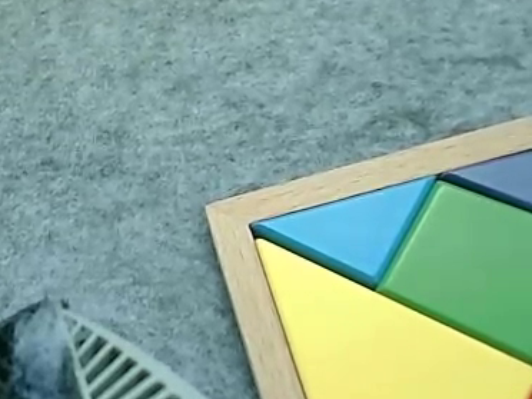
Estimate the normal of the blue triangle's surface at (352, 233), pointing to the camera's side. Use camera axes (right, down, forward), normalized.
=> (-0.03, -0.48, -0.88)
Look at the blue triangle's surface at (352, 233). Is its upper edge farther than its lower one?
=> Yep.
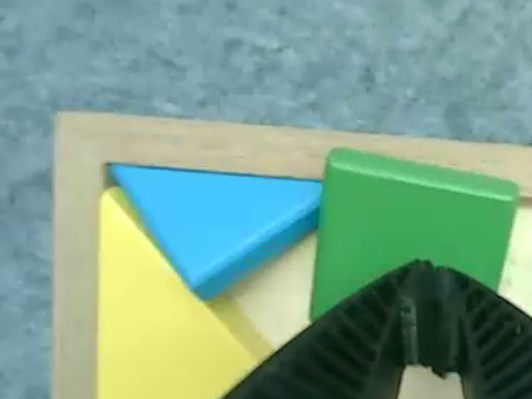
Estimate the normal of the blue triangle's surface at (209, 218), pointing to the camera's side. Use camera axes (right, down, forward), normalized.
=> (-0.31, -0.16, -0.94)
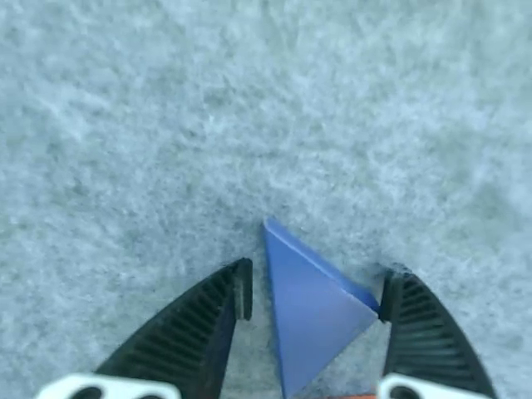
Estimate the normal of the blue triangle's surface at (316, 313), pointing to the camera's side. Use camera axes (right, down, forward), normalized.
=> (-0.13, 0.29, -0.95)
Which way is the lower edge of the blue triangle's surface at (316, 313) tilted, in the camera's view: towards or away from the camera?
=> Away.
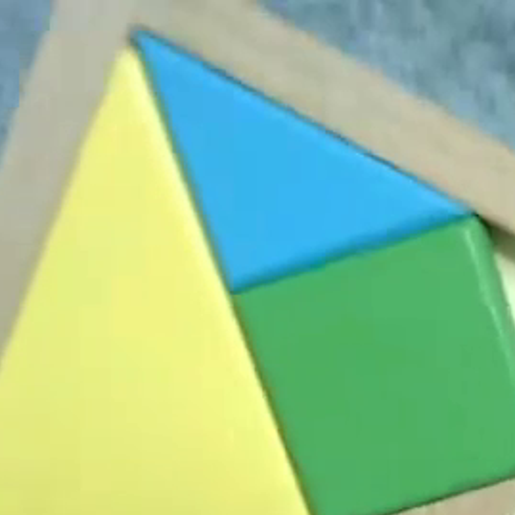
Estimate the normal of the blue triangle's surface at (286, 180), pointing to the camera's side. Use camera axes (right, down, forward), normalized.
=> (-0.39, -0.01, -0.92)
